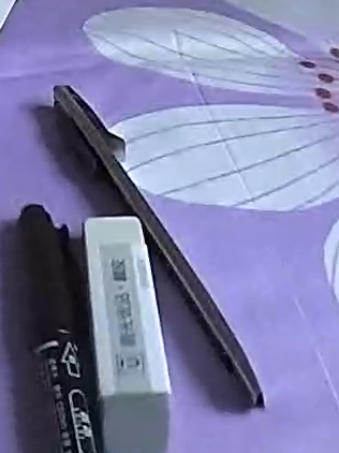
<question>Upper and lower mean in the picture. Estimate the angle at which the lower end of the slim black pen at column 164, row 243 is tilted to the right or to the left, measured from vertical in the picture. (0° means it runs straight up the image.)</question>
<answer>Right by 32 deg.</answer>
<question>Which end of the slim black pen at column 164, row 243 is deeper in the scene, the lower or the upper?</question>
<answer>Upper.</answer>
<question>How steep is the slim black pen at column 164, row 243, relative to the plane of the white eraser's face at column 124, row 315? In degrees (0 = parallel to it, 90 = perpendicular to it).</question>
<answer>2 deg.</answer>
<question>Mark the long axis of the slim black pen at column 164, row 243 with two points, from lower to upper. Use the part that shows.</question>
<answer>column 263, row 407 and column 58, row 84</answer>
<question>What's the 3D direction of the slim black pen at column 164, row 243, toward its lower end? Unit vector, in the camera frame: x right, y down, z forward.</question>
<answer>[0.44, 0.69, -0.57]</answer>
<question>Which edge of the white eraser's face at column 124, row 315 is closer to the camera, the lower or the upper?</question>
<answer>Lower.</answer>
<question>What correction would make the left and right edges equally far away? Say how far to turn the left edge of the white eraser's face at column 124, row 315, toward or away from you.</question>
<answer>Turn it away from me by 4 deg.</answer>
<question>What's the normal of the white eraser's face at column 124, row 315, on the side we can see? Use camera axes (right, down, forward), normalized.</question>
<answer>[0.10, -0.70, -0.71]</answer>
